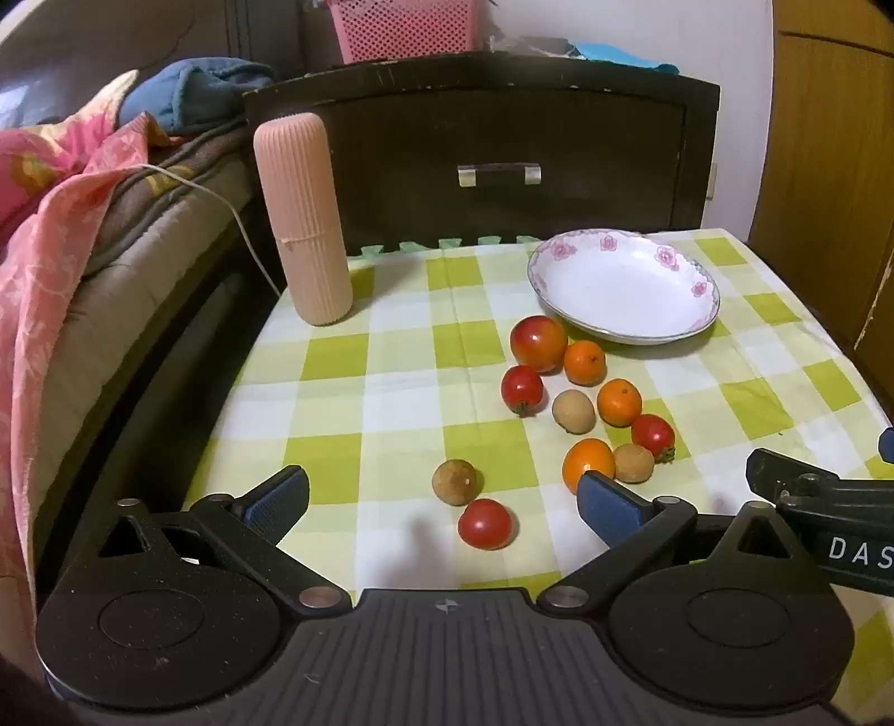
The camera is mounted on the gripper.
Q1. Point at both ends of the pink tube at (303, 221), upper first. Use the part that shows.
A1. (283, 117) and (329, 325)

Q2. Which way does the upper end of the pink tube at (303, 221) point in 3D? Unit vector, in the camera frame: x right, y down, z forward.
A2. (-0.04, -0.73, -0.68)

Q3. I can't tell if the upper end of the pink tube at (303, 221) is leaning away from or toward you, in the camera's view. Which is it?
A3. Toward

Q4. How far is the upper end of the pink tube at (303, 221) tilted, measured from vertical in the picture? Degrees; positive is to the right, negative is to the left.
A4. -12

